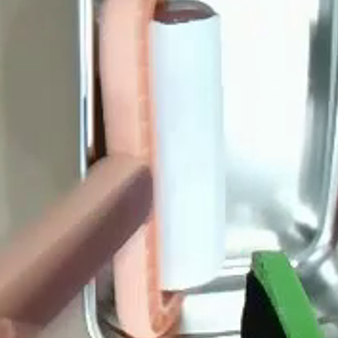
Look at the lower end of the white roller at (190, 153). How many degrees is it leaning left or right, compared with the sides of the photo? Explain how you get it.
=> Ends: lower (190, 289); upper (185, 17)
Result: 1 deg right
